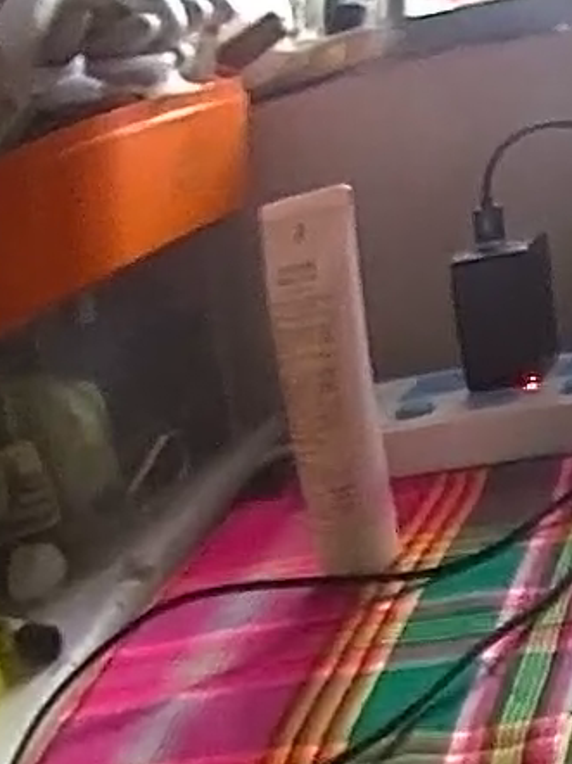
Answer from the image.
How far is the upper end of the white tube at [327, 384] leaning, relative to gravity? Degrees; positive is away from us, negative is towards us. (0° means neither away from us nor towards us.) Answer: 5
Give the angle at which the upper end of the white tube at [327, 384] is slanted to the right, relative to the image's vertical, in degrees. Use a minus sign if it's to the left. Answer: -8
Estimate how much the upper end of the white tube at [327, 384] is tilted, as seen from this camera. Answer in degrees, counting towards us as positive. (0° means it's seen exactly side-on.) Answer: 9
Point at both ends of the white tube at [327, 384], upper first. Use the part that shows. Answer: [306, 192] and [363, 576]
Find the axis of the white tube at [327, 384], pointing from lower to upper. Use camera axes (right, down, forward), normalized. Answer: (-0.24, -0.96, -0.13)
